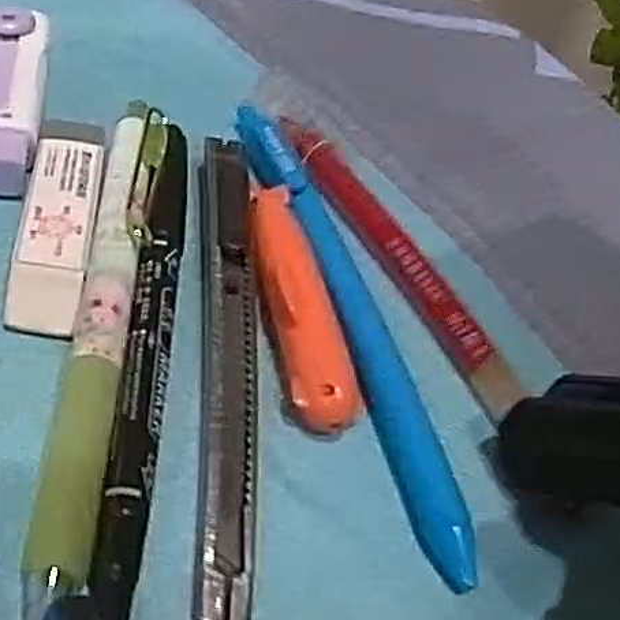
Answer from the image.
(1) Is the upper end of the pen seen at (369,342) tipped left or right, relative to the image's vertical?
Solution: left
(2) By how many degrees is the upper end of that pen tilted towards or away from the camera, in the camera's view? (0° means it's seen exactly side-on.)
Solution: away by 35°
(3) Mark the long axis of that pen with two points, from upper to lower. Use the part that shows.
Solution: (250,102) and (462,593)
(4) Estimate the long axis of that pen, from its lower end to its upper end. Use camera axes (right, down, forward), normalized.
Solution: x=-0.32, y=-0.76, z=0.57
